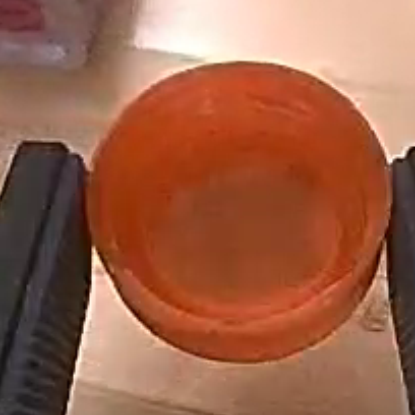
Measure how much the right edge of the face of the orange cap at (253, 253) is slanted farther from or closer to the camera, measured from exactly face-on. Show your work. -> Normal (right, down, forward): x=-0.26, y=-0.27, z=-0.93
Result: closer by 14°
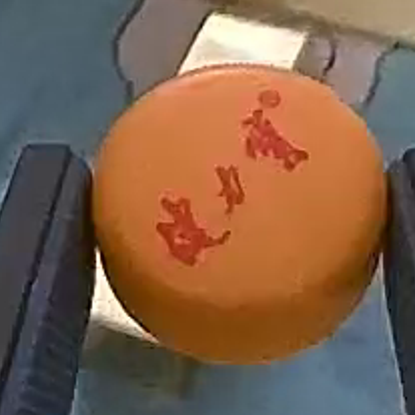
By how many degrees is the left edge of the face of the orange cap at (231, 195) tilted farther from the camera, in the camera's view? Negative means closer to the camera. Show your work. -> Normal (right, down, forward): x=-0.04, y=-0.39, z=-0.92
Result: 2
